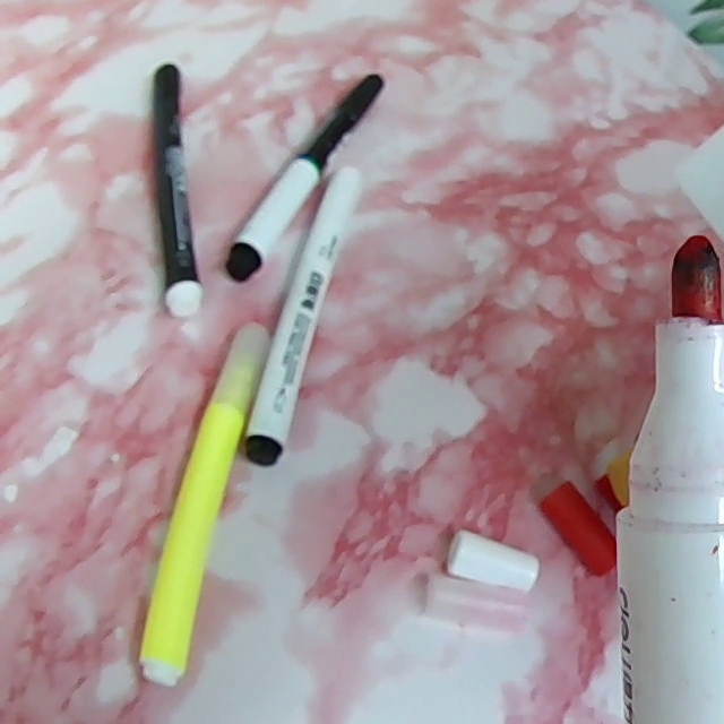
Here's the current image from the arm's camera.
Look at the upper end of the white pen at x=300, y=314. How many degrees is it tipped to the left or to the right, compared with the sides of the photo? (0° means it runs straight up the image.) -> 17 degrees right
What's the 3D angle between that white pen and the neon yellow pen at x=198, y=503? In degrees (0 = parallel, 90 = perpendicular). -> 3 degrees
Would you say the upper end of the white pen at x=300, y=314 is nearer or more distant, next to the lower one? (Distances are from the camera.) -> more distant
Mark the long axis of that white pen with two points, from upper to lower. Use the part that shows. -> x=352, y=168 and x=259, y=465
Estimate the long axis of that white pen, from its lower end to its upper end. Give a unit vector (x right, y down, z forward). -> x=0.19, y=-0.81, z=0.56
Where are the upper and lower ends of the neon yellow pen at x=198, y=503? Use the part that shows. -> x=258, y=325 and x=160, y=684
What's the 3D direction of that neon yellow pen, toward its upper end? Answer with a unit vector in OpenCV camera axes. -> x=0.23, y=-0.79, z=0.57
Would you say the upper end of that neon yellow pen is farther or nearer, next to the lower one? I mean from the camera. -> farther
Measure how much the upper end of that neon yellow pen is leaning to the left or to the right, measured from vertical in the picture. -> 15 degrees right
